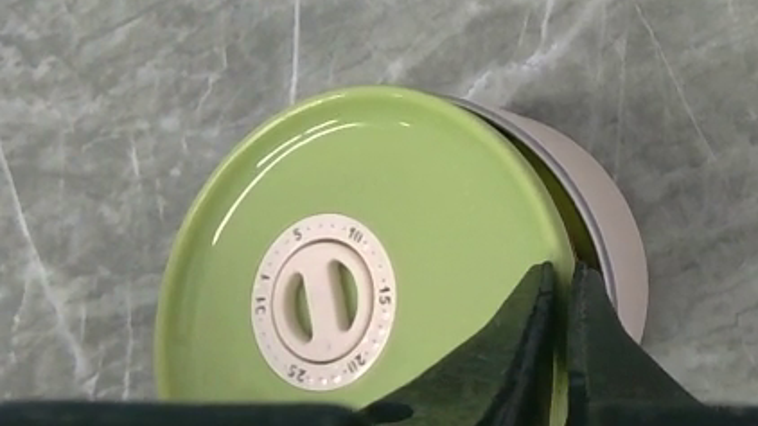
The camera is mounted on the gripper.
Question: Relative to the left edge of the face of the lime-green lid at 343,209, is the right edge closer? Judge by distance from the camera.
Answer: Yes

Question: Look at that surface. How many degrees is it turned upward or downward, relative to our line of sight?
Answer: Upward by 6 deg

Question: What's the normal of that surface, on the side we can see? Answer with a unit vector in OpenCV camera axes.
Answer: (-0.56, -0.08, -0.83)

